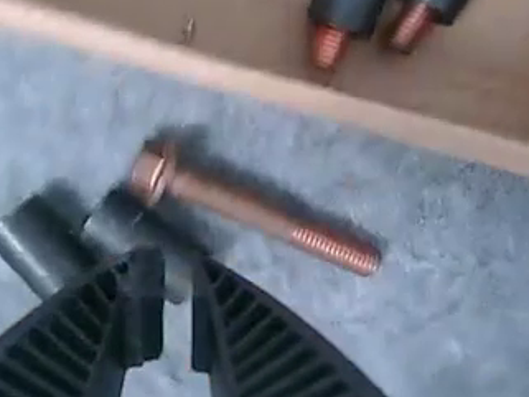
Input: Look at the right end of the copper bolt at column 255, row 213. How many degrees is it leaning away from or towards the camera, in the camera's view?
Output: 16 degrees away from the camera
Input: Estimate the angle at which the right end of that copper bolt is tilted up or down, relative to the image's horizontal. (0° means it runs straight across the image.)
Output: 23 degrees down
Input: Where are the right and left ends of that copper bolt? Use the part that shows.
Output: column 378, row 266 and column 135, row 161
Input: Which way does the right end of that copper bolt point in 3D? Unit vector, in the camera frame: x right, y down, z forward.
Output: (0.88, 0.38, 0.27)
